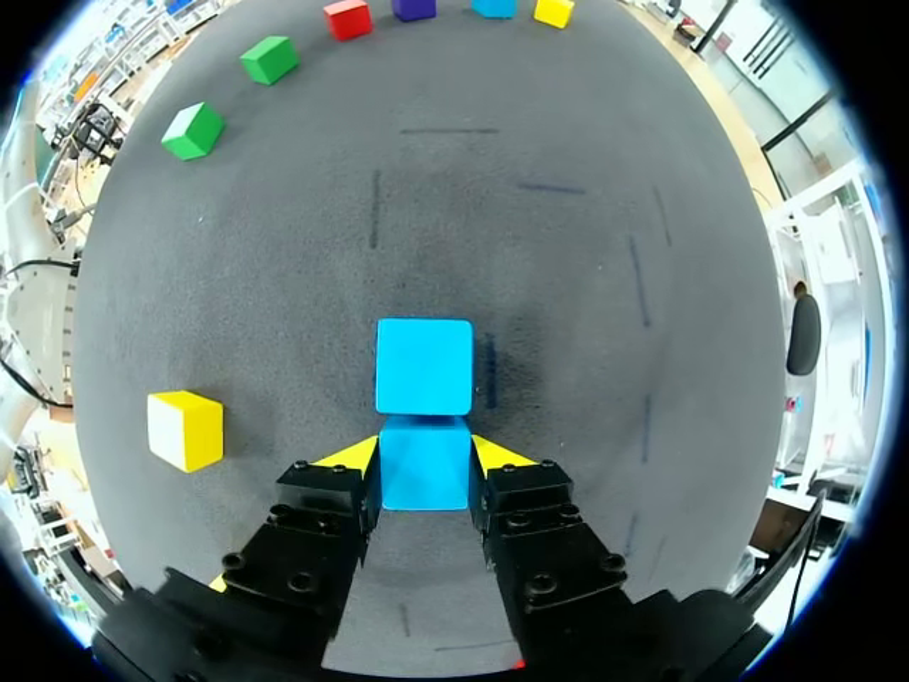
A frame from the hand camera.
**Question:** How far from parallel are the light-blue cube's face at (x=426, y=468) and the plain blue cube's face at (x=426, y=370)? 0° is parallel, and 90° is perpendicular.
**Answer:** 5°

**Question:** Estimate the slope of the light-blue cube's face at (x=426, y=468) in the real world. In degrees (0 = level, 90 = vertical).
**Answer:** 5°

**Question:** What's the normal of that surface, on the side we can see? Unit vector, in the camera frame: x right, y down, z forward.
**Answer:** (0.08, -0.14, -0.99)

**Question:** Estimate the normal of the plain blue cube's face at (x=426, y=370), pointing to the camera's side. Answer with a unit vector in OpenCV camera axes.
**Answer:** (0.06, -0.06, -1.00)

